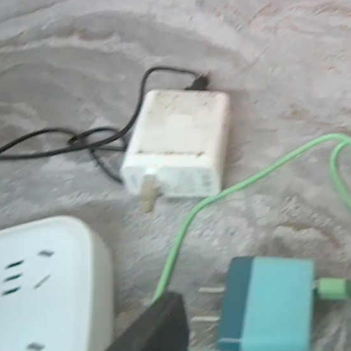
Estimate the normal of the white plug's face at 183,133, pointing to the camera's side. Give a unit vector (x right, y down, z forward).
[-0.16, -0.54, -0.83]
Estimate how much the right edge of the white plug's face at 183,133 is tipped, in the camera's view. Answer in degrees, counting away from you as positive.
-10
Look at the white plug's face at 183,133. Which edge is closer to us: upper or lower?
lower
